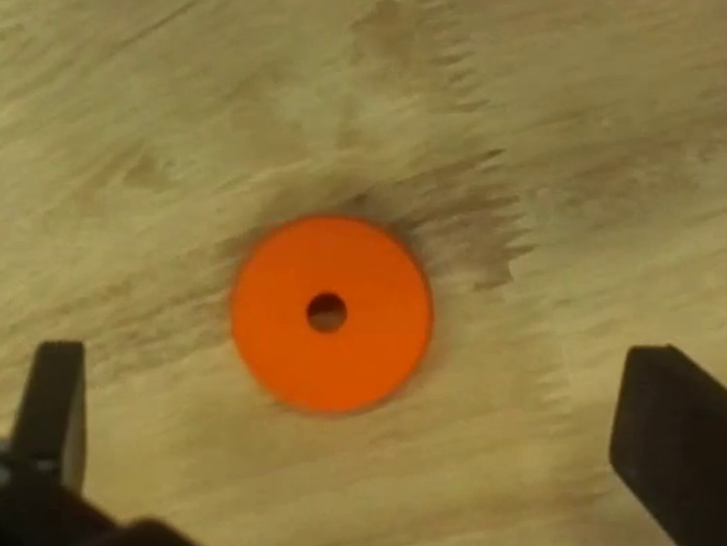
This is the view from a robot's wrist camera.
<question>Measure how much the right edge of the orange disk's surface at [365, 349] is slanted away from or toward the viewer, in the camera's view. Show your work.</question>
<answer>Normal (right, down, forward): [0.04, 0.07, -1.00]
Result: 2° away.</answer>
